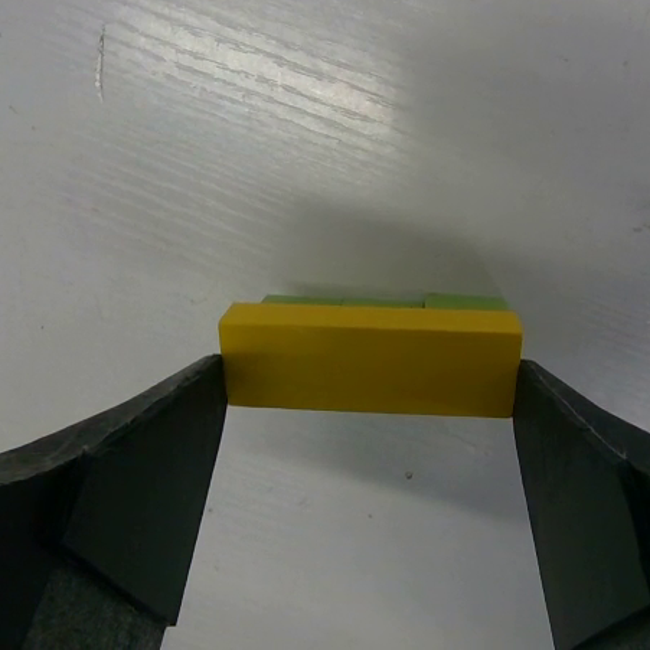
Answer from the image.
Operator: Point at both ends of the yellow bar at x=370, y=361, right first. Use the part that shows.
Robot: x=521, y=363 and x=217, y=359
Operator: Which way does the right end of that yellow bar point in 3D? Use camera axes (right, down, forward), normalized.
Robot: [0.98, 0.01, -0.18]
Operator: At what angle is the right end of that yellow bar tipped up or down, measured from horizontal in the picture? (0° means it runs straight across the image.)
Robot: 1° down
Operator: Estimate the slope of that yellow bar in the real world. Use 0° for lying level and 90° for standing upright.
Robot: 0°
